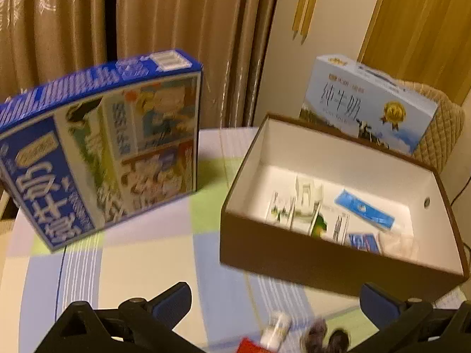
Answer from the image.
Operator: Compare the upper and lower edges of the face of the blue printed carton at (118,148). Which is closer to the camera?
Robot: Upper
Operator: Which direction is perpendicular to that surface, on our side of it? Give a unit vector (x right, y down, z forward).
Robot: (0.53, 0.61, -0.58)
